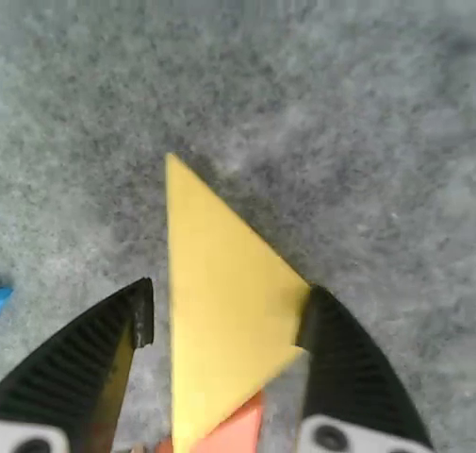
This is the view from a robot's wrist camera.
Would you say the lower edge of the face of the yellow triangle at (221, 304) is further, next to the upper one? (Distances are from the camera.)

Yes.

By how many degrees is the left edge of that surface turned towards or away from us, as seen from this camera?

3° towards us.

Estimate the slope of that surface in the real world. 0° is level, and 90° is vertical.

6°.

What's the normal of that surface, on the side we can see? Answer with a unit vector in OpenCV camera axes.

x=0.09, y=0.28, z=-0.96

